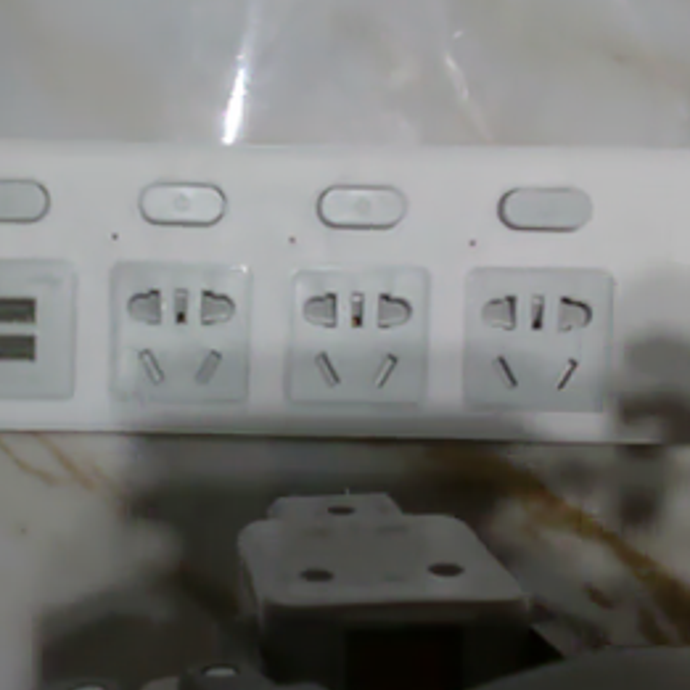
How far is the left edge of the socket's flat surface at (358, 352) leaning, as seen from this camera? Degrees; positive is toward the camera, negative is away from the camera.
8
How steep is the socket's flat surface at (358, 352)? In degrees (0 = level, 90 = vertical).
2 degrees
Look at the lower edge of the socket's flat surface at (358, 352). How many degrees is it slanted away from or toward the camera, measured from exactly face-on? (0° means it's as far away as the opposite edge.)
4 degrees away
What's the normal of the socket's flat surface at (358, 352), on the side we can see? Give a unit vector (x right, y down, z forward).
(0.12, 0.07, -0.99)
